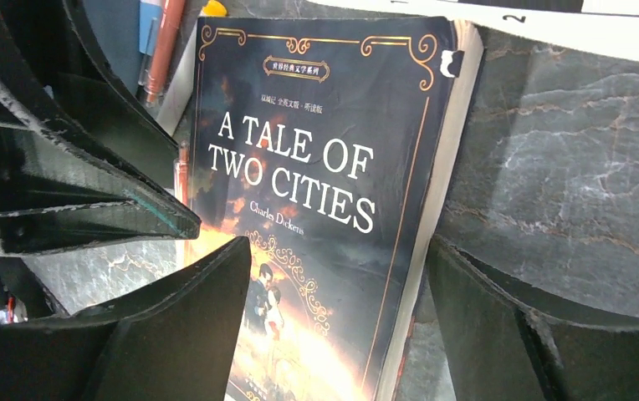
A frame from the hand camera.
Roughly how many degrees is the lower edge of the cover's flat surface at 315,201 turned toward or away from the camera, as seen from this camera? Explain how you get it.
Normal (right, down, forward): [-0.62, 0.09, -0.78]
Result: 7° away
